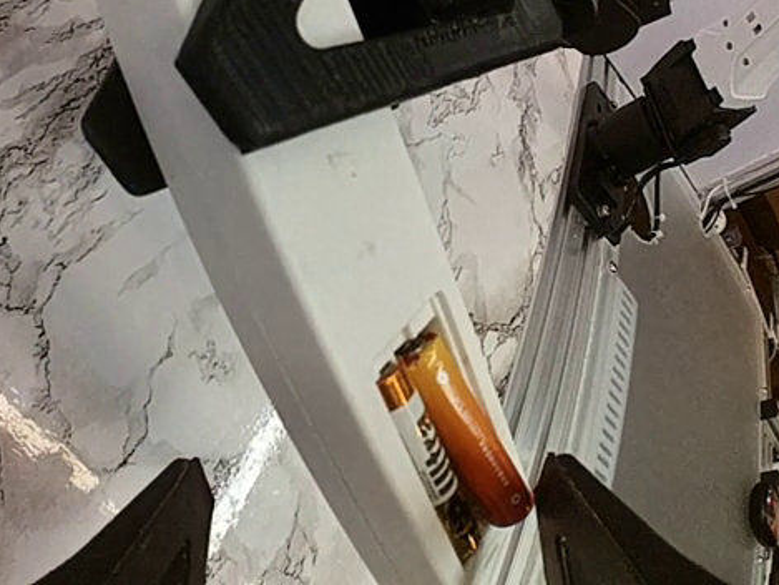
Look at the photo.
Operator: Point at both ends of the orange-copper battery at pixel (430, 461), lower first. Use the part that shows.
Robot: (475, 556) and (386, 366)
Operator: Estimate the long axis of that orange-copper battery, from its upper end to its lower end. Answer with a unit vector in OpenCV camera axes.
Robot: [0.37, 0.87, 0.33]
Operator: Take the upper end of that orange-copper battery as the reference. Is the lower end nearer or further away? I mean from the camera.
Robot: Further away
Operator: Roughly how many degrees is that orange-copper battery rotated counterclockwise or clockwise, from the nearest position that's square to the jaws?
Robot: Counterclockwise by 21 degrees
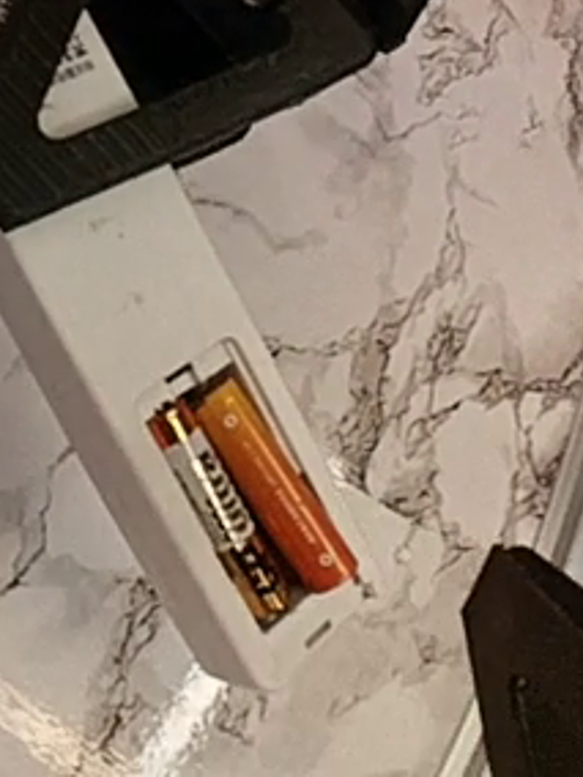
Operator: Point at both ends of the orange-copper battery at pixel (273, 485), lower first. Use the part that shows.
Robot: (338, 588) and (207, 382)
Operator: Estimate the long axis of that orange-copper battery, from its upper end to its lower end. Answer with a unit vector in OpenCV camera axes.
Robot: [0.53, 0.84, 0.14]
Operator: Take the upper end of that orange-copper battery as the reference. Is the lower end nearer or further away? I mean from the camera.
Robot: Further away
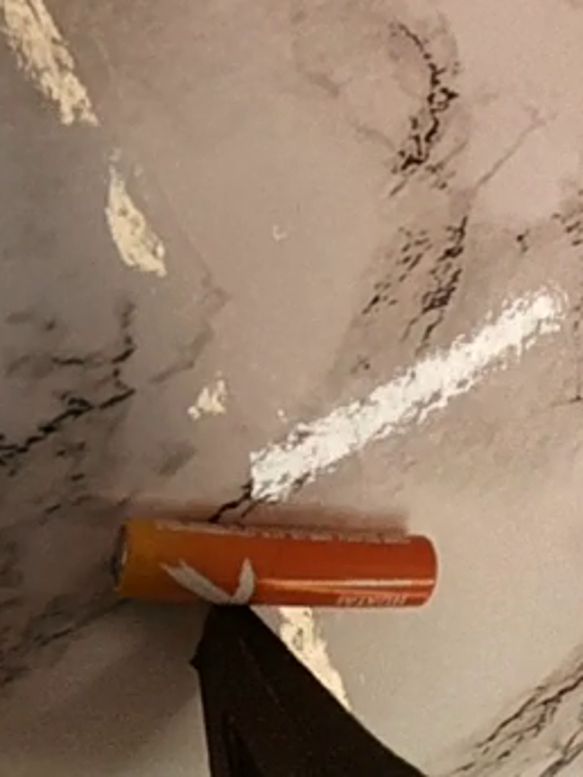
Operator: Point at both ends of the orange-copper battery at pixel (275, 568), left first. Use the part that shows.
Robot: (116, 555) and (435, 573)
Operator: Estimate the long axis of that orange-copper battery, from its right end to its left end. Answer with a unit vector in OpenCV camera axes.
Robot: [-0.93, -0.11, -0.35]
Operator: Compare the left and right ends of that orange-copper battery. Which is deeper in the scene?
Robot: Right
